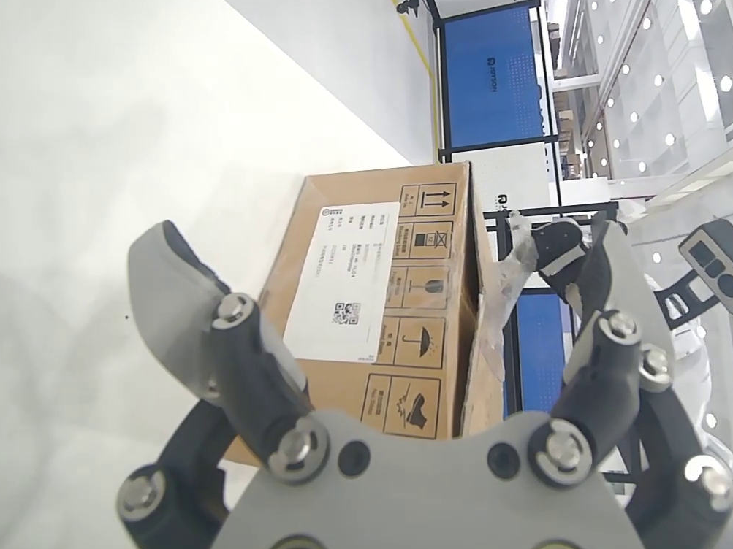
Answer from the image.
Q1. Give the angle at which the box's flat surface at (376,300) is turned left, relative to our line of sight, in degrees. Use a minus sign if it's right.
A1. 24

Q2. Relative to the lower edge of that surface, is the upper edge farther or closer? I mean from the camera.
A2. Farther.

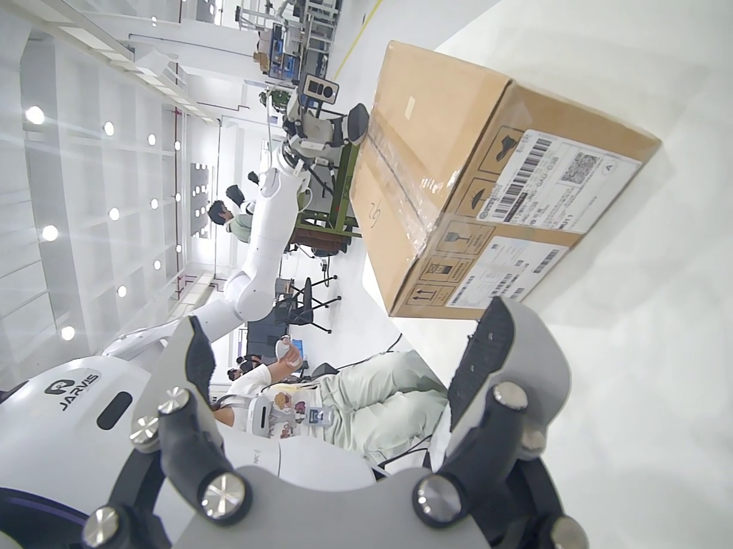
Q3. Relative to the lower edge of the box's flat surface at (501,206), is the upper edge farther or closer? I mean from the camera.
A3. Closer.

